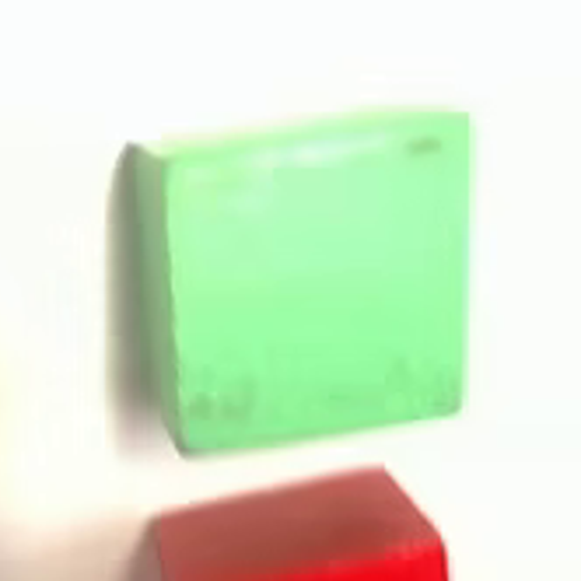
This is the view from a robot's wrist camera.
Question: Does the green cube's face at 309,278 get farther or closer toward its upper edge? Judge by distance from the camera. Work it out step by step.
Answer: Normal (right, down, forward): (0.19, 0.17, -0.97)
Result: closer

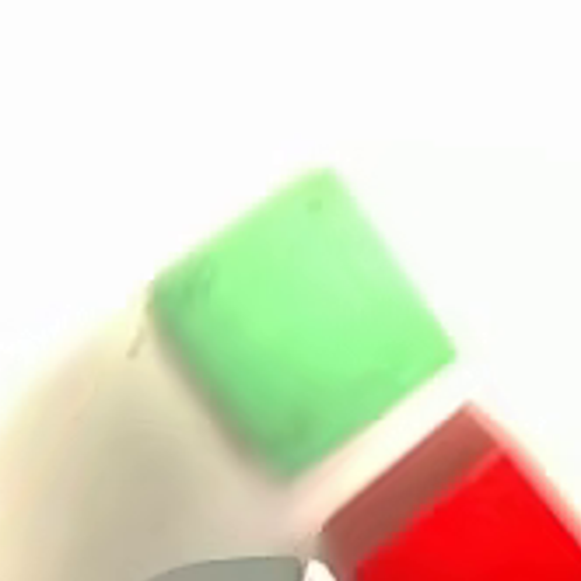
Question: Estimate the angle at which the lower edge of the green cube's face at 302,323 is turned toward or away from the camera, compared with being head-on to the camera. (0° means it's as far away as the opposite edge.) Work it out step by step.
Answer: Normal (right, down, forward): (0.07, 0.11, -0.99)
Result: 8 degrees away

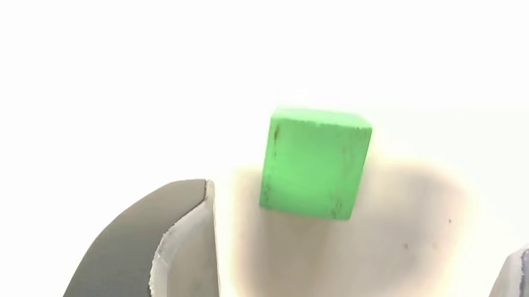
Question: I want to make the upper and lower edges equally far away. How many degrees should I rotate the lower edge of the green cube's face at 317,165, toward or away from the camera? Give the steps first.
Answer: Normal (right, down, forward): (-0.08, 0.22, -0.97)
Result: turn it 15 degrees toward the camera

